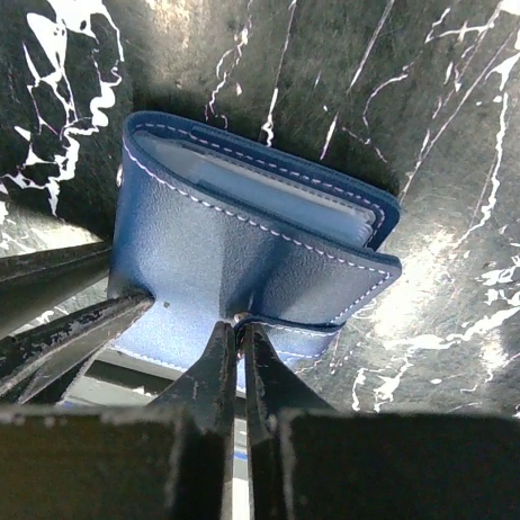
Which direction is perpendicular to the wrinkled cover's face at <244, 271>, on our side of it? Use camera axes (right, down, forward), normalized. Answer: (-0.23, 0.77, -0.60)
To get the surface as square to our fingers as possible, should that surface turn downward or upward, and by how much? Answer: Turn it 4° upward
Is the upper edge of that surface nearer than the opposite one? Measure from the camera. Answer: Yes
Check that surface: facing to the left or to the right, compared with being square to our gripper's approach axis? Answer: To the left
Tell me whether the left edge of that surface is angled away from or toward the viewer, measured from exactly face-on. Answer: Away from the viewer
